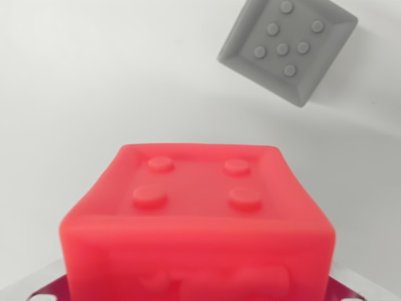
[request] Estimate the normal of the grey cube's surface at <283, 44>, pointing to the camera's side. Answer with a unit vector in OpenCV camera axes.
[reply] (-0.03, 0.28, -0.96)
